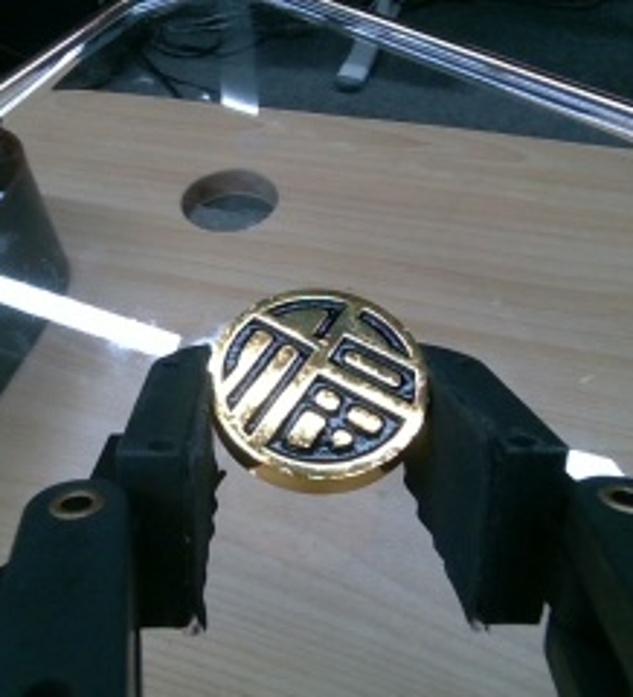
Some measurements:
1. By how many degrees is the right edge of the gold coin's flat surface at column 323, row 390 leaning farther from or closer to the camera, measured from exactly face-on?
0°
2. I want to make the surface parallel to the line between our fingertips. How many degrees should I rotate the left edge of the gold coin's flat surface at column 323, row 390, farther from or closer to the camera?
turn it closer to the camera by 5°
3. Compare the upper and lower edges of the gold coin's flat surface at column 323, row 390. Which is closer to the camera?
lower
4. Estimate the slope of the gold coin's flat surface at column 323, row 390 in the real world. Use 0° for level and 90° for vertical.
7°
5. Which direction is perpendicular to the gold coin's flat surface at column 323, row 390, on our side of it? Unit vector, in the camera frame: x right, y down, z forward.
(0.00, -0.51, -0.86)
